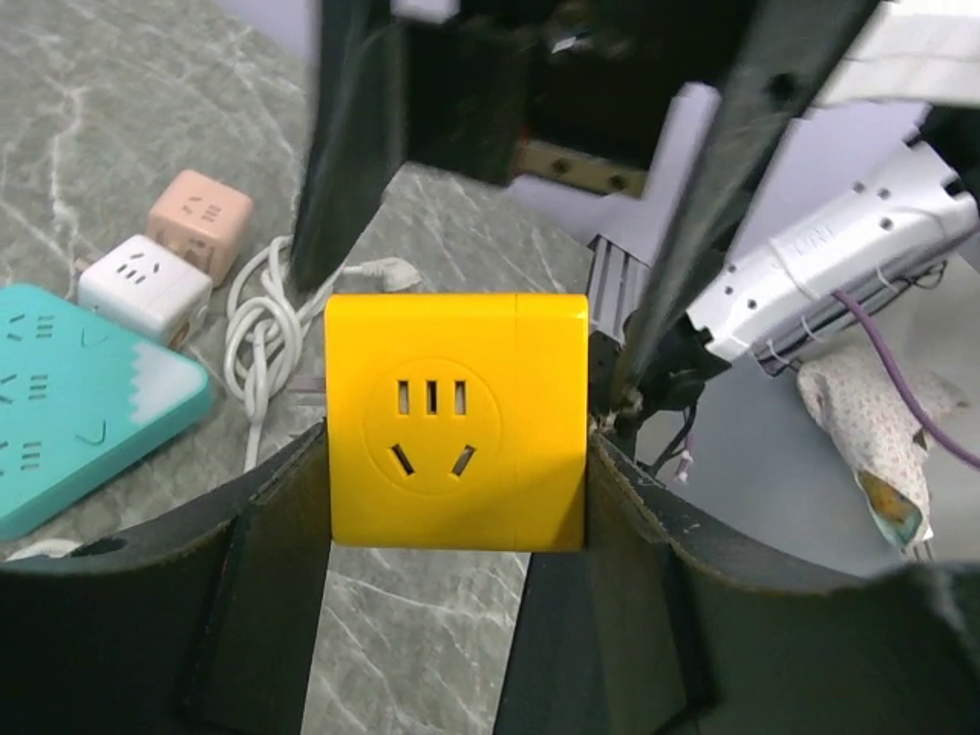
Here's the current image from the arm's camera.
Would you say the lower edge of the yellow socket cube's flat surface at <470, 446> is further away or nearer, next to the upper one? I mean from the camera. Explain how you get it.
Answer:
Normal (right, down, forward): [-0.05, 0.11, -0.99]
Result: further away
